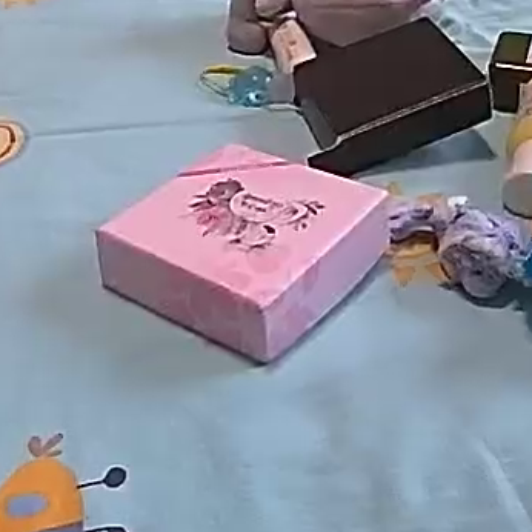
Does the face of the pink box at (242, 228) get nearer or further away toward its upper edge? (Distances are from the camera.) further away
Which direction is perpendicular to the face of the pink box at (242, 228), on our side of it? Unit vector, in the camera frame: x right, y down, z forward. x=-0.05, y=-0.78, z=-0.63
